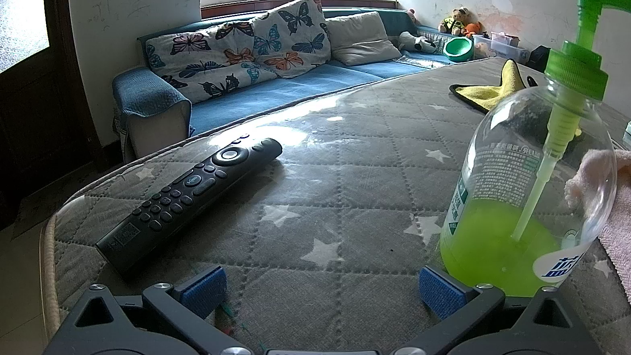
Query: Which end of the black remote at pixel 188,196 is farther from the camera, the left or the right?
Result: Right
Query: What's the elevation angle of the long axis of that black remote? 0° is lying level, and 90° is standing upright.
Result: 1°
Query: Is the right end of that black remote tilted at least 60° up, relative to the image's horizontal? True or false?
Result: False
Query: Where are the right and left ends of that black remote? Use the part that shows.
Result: 276,137 and 105,260
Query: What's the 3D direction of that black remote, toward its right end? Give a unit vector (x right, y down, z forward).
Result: x=0.54, y=-0.48, z=0.69
